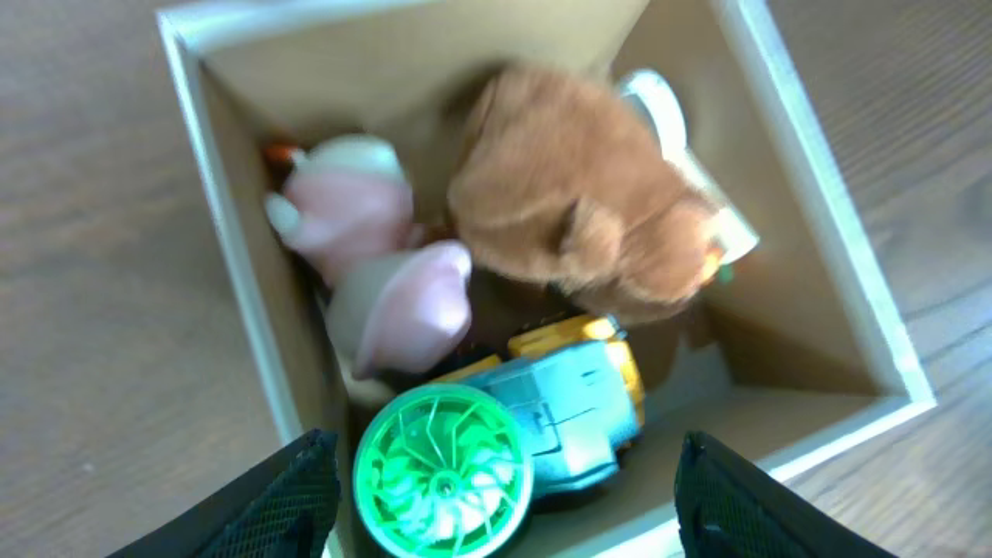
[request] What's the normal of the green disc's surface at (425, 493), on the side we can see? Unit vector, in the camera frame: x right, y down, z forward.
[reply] [-0.01, -0.23, -0.97]
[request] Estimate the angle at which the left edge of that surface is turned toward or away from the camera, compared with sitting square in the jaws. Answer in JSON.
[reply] {"direction": "away", "degrees": 1}
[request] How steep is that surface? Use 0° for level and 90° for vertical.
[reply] 10°.
